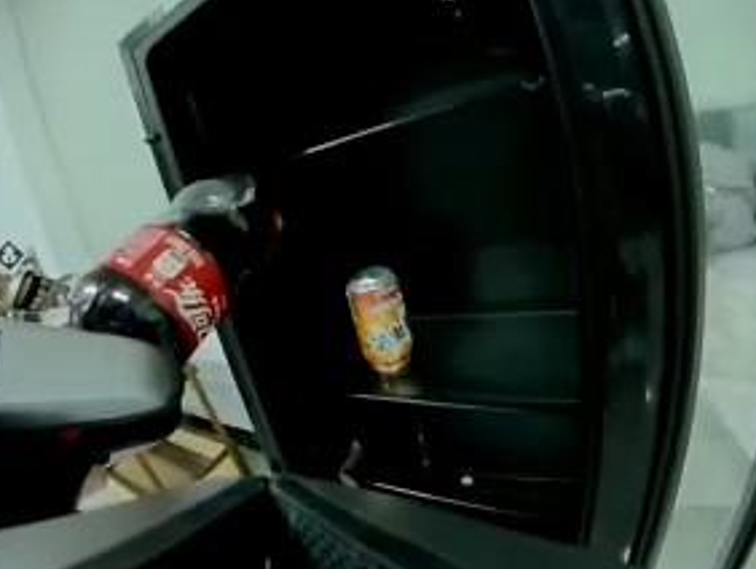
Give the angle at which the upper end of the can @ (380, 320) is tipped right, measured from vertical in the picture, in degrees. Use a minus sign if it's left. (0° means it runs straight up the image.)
-15
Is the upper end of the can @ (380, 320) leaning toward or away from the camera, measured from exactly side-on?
toward
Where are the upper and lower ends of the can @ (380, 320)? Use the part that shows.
(365, 268) and (393, 374)
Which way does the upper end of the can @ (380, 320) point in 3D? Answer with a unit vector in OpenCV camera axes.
x=-0.25, y=-0.95, z=-0.20
